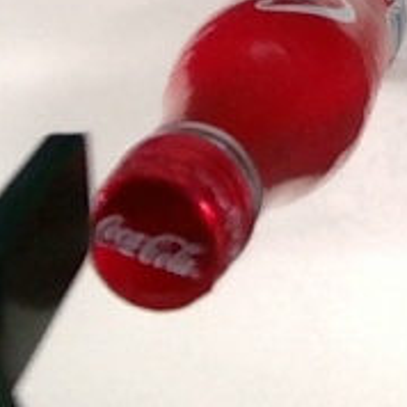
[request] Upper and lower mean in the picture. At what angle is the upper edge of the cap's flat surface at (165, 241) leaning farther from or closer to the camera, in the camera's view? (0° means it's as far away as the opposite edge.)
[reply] Closer by 10°
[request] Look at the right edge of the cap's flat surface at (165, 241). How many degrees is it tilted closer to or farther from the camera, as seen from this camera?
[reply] Closer by 10°
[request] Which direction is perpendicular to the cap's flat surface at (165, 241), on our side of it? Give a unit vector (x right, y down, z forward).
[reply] (-0.13, 0.13, -0.98)
